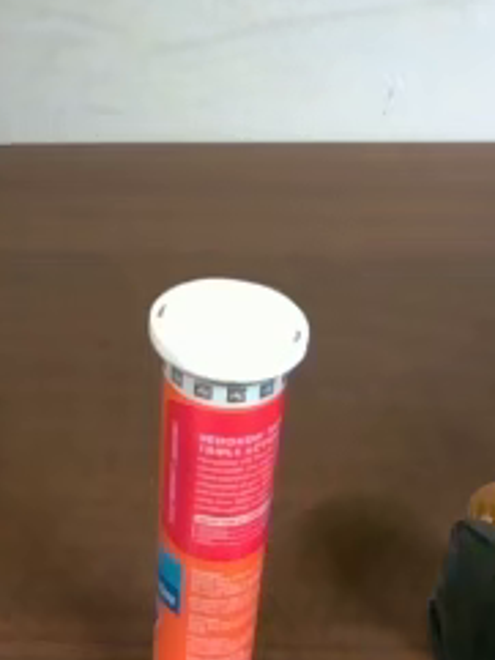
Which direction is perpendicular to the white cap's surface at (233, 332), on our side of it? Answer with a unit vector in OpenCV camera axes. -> [0.02, -0.80, -0.59]
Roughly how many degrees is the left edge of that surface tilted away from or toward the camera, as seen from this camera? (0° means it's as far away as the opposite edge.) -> 1° toward
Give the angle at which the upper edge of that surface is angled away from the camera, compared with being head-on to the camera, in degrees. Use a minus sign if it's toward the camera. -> 53
